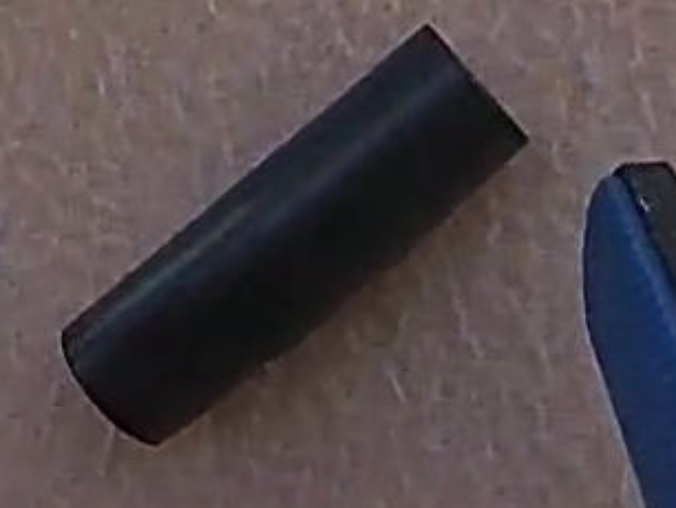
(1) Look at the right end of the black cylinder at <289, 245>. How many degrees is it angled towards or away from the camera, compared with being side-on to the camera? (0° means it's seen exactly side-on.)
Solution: 10 deg towards
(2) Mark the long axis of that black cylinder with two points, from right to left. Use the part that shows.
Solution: <474, 75> and <99, 409>
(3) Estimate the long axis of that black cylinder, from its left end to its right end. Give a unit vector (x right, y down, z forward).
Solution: [0.73, -0.67, -0.14]
